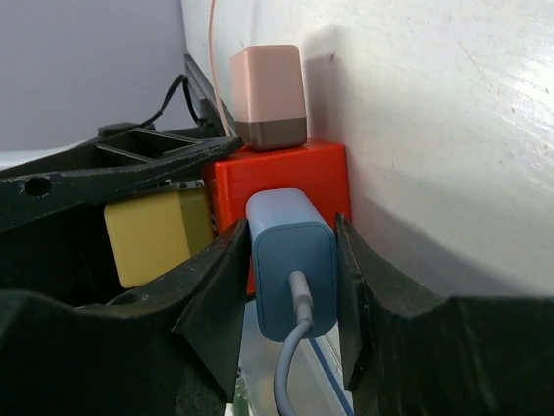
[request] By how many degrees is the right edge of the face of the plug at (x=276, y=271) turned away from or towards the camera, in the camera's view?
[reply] 8 degrees away from the camera.
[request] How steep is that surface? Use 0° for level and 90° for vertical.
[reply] 80 degrees.
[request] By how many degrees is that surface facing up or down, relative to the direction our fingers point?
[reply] 42 degrees up.
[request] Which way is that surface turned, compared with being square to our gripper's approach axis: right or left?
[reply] Right.
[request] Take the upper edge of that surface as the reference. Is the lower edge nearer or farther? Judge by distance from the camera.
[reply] Farther.
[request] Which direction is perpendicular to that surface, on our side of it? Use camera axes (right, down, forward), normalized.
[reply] (0.13, 0.21, -0.97)
